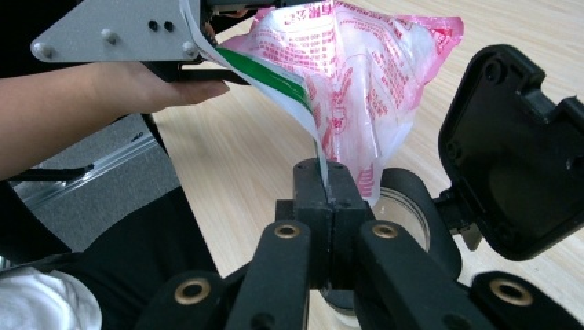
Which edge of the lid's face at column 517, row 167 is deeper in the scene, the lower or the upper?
Lower.

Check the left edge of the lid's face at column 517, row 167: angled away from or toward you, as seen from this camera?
Away.

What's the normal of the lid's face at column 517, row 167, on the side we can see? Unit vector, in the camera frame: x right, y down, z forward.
x=-0.98, y=0.17, z=0.00

